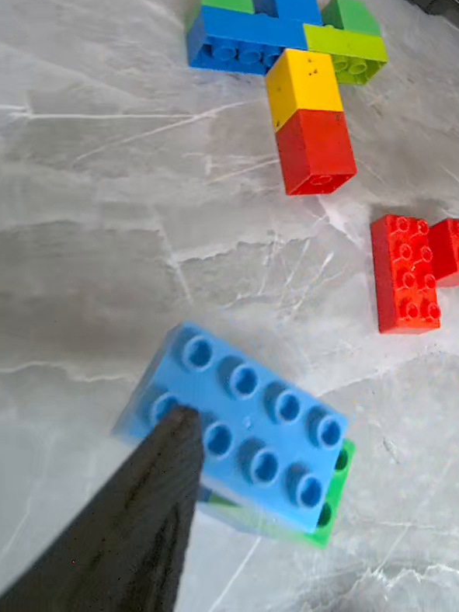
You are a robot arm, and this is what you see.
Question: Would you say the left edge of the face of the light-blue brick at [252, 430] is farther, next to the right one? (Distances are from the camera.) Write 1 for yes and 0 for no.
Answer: 0

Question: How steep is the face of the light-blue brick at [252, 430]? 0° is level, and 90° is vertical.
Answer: 2 degrees.

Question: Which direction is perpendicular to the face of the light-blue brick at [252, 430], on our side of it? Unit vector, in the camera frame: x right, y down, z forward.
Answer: (0.35, -0.22, -0.91)

